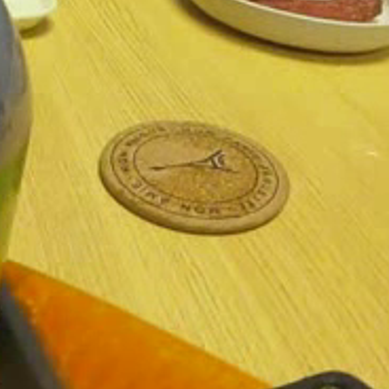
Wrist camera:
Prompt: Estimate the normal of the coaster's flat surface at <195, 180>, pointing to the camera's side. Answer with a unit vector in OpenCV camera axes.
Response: (0.26, -0.72, -0.64)

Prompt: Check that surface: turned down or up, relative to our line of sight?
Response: Up

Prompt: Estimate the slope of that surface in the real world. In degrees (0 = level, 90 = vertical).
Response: 2°

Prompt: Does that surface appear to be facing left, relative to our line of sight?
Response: No

